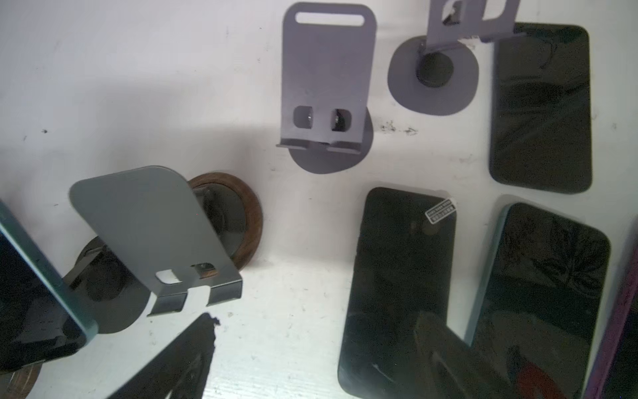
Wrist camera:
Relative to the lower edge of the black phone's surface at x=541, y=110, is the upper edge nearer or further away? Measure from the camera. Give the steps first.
Normal (right, down, forward): x=-0.12, y=-0.20, z=-0.97
Result: further away
